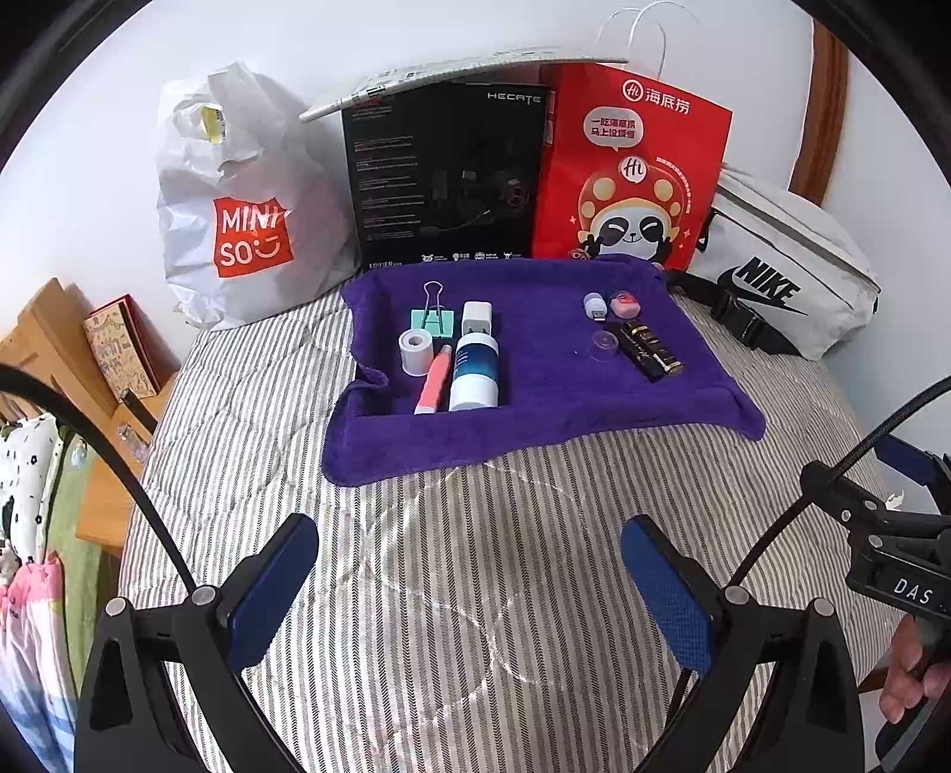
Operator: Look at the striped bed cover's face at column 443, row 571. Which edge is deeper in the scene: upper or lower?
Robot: upper
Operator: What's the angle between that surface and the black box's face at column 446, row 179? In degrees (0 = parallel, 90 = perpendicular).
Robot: 90 degrees
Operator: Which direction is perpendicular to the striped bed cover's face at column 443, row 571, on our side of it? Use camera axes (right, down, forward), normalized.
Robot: x=0.02, y=-0.66, z=-0.75
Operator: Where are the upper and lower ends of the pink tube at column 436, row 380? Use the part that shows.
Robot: column 447, row 345 and column 424, row 416
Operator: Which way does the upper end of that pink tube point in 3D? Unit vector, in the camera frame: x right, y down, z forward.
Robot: x=0.15, y=-0.72, z=0.68
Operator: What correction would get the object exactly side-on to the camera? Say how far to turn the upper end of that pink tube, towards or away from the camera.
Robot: turn it 43 degrees towards the camera
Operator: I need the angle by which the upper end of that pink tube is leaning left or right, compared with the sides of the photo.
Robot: 18 degrees right
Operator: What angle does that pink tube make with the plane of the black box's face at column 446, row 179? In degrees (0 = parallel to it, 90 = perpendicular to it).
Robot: 74 degrees
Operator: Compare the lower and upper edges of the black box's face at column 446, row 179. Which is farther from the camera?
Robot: lower
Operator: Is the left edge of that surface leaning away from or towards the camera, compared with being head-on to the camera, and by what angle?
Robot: 4 degrees towards
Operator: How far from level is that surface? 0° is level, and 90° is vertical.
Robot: 89 degrees
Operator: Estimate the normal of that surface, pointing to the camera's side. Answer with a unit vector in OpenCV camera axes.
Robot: x=0.13, y=0.74, z=-0.66
